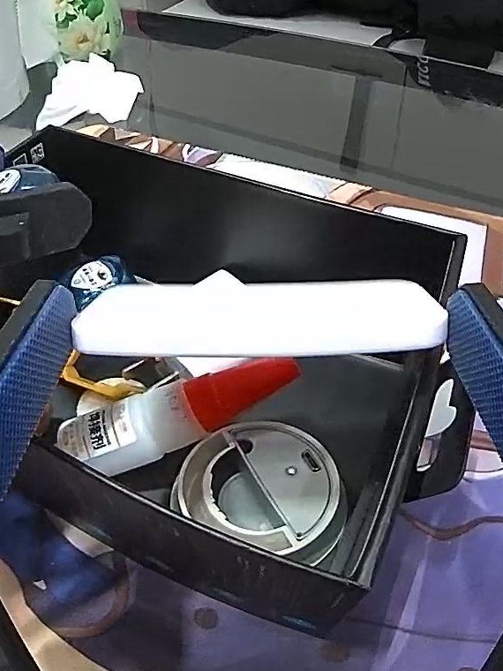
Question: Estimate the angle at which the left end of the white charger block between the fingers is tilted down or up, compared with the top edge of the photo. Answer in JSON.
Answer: {"direction": "down", "degrees": 2}

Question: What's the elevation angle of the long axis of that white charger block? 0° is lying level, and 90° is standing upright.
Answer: 3°

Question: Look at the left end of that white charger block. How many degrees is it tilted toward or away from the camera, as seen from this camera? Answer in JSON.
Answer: {"direction": "away", "degrees": 1}

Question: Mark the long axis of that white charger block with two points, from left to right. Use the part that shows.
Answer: column 72, row 322 and column 446, row 309

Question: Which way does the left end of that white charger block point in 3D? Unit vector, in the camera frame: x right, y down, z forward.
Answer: (-1.00, 0.03, 0.03)

